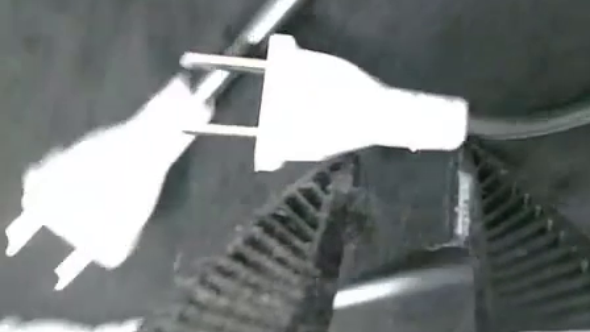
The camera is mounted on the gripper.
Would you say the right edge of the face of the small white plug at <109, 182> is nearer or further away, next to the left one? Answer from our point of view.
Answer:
nearer
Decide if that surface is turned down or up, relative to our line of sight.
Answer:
down
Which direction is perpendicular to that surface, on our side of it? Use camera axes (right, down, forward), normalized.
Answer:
[-0.21, 0.56, -0.80]
